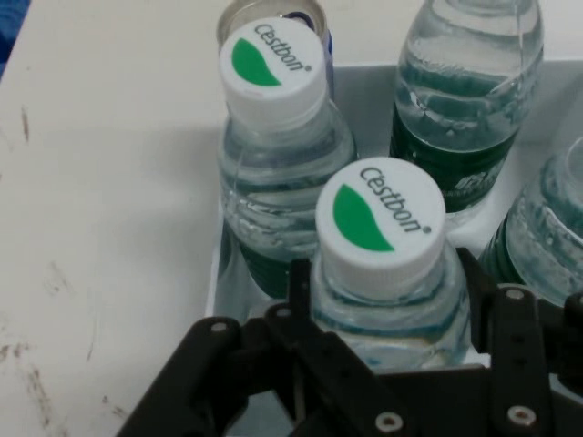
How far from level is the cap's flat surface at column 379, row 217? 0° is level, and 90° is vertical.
9°.
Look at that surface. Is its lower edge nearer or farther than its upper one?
Nearer.
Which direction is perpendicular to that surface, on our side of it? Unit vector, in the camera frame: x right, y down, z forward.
(-0.15, -0.56, -0.81)
